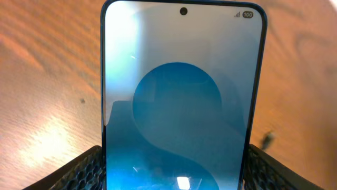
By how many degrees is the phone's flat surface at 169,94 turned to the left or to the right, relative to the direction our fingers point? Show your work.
Normal (right, down, forward): [-0.04, 0.19, -0.98]
Fingers: [0.01, -0.44, 0.90]
Result: to the left by 2 degrees
